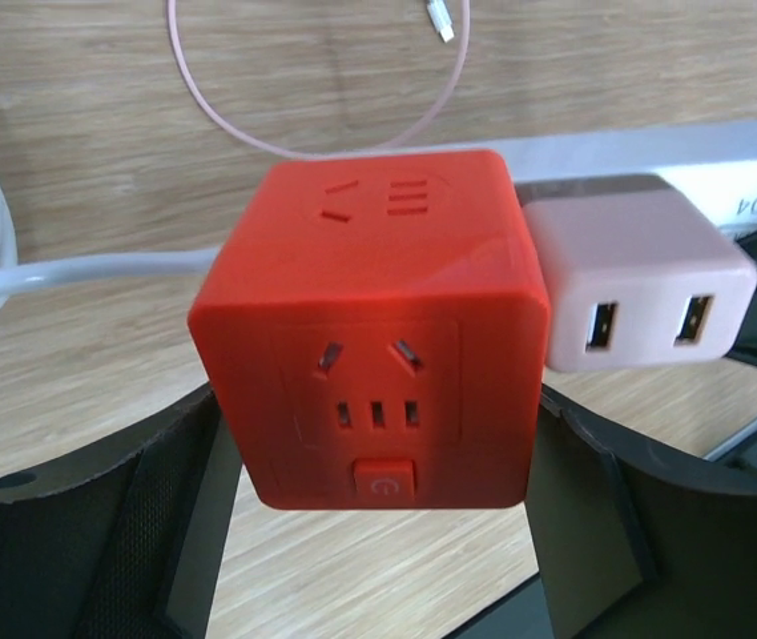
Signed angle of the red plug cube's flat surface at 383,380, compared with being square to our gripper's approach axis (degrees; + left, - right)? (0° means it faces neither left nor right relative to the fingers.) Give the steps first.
Normal (right, down, forward): x=-0.05, y=0.59, z=-0.81
Fingers: x=0.01, y=-0.77, z=0.64
Result: 3
